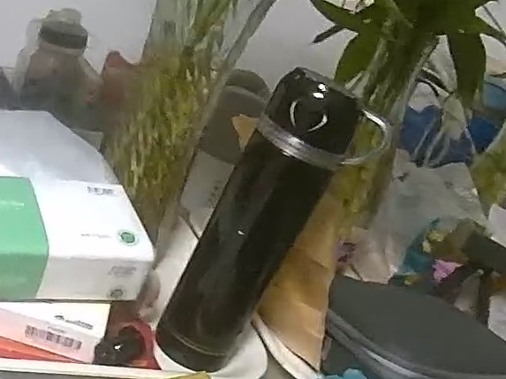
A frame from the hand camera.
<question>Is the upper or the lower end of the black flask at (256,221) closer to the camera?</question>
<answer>upper</answer>
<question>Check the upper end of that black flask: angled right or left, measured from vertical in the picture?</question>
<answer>right</answer>
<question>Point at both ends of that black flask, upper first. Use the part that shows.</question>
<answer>(335,83) and (176,361)</answer>
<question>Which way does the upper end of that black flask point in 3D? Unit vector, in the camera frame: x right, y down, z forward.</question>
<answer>x=0.47, y=-0.84, z=-0.28</answer>
